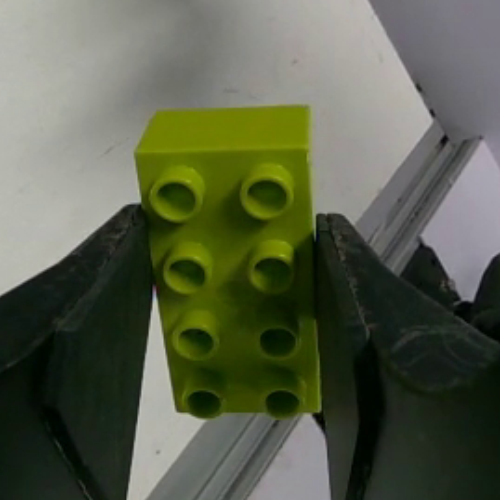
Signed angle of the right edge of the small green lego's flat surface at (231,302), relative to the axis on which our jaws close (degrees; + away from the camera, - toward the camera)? -2
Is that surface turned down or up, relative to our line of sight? down
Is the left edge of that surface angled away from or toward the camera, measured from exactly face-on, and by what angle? away from the camera by 5 deg
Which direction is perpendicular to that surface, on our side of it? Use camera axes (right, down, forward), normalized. x=-0.06, y=0.50, z=-0.86
